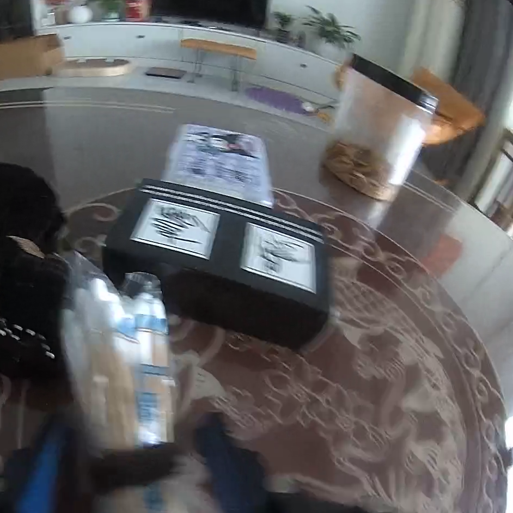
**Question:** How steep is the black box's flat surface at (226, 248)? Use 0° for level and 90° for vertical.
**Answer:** 3 degrees

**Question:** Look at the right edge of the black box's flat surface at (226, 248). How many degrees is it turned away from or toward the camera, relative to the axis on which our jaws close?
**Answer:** toward the camera by 1 degree

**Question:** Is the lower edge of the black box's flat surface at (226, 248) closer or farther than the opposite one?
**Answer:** closer

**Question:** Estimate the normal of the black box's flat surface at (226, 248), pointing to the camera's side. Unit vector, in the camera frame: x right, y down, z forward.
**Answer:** x=0.28, y=-0.67, z=-0.68

